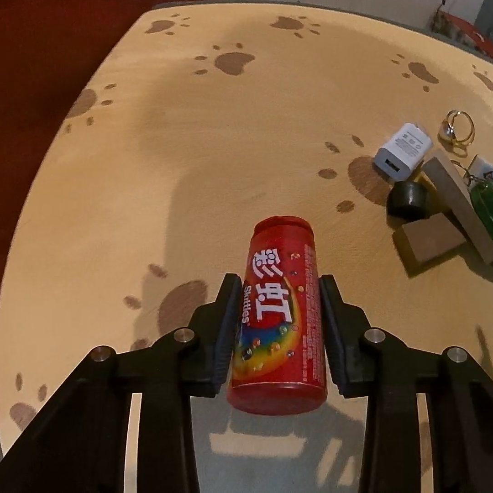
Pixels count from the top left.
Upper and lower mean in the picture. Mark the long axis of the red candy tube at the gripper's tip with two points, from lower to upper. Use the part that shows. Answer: x=281, y=415 and x=284, y=216
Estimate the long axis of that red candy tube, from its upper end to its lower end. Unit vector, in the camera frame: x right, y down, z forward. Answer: (-0.11, 0.70, -0.70)
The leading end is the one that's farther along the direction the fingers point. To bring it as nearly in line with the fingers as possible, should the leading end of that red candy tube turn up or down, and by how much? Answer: turn it 22° down
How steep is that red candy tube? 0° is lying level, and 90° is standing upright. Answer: 25°
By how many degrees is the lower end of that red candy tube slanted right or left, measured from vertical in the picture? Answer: 1° left
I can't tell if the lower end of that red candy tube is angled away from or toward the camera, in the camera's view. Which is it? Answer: toward the camera
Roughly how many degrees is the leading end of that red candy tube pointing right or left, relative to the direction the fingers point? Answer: 2° right
